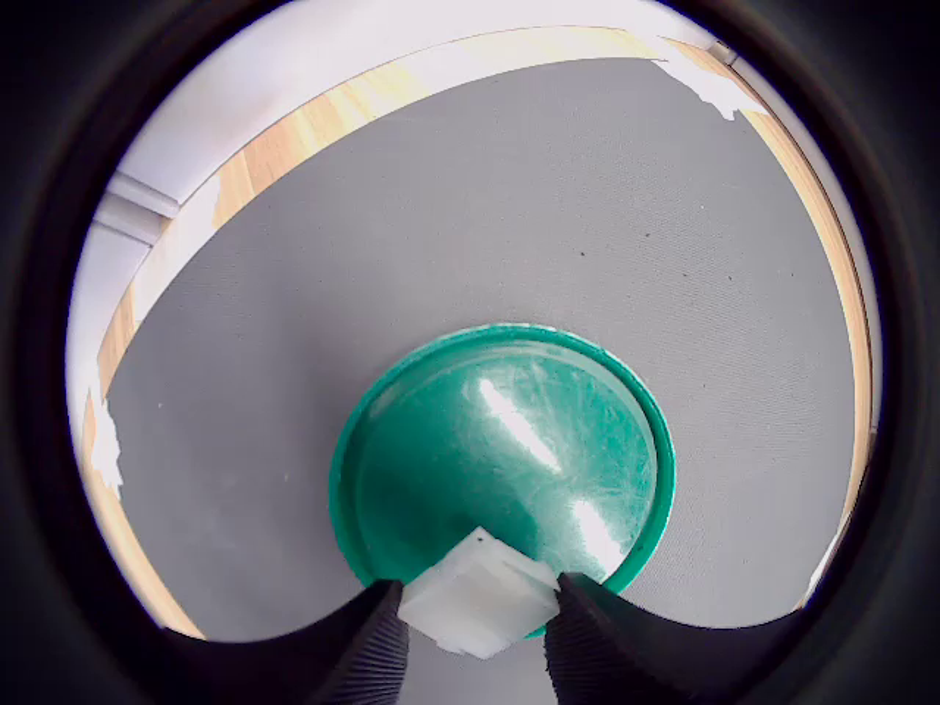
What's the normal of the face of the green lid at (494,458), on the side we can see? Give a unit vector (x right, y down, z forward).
(0.01, -0.05, -1.00)

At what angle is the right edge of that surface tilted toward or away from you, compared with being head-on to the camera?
4° away

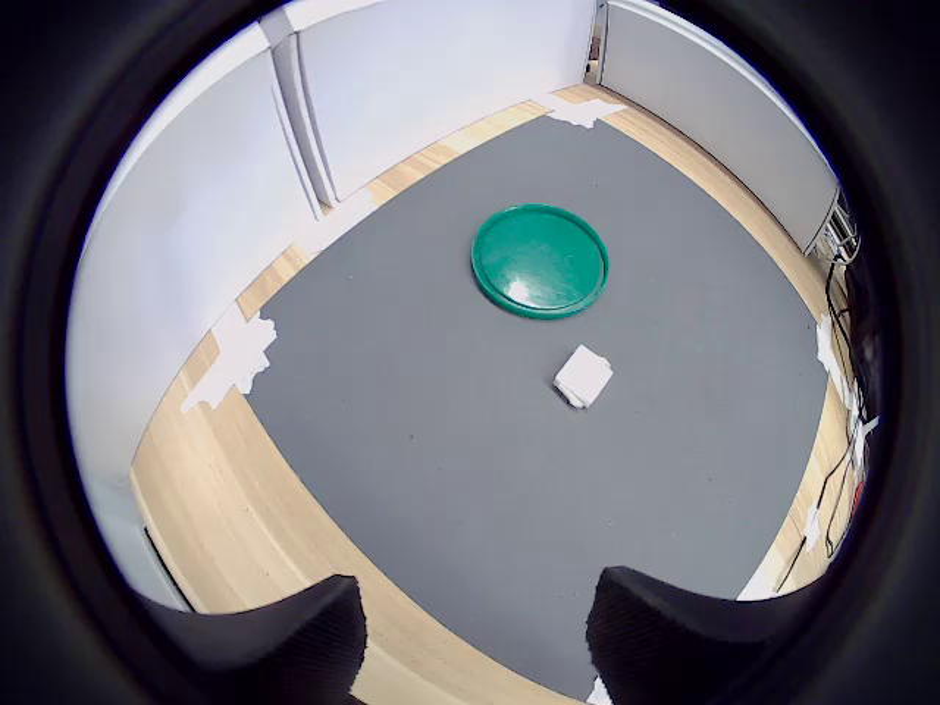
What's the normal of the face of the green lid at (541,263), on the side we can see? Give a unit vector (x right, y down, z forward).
(-0.02, -0.38, -0.92)

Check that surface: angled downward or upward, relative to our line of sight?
Up

